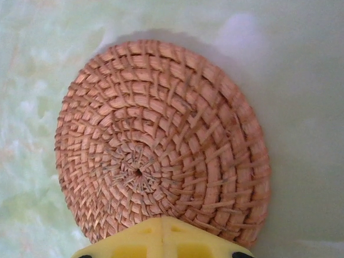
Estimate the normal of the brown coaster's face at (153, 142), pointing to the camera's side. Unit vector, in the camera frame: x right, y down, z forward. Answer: (-0.44, 0.10, -0.89)
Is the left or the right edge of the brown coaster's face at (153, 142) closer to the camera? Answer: right
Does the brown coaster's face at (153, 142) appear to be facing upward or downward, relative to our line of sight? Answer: down
